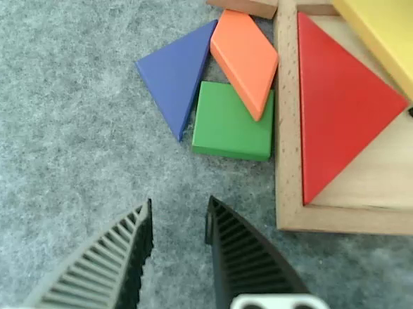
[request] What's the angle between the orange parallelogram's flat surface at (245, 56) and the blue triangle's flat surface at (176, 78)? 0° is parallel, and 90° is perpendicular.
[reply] 8°
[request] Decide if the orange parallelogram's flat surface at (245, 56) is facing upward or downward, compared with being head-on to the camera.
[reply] up
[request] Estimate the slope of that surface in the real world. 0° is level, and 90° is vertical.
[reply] 8°
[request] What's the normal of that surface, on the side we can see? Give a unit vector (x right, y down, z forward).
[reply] x=0.00, y=-0.37, z=-0.93
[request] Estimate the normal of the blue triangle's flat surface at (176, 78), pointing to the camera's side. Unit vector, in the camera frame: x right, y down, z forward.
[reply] x=0.03, y=-0.24, z=-0.97
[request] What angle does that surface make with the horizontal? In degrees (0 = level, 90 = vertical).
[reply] 0°
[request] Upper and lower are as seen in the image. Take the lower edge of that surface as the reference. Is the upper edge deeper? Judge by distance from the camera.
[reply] yes
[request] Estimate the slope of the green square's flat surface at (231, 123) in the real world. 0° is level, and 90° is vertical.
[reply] 5°
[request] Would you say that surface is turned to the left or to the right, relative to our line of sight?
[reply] right
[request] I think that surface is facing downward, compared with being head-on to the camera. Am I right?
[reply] no
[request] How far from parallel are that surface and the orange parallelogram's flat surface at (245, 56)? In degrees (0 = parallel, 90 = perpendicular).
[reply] 6°
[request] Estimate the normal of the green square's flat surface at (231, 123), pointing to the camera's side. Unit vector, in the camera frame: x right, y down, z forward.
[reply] x=0.08, y=-0.31, z=-0.95
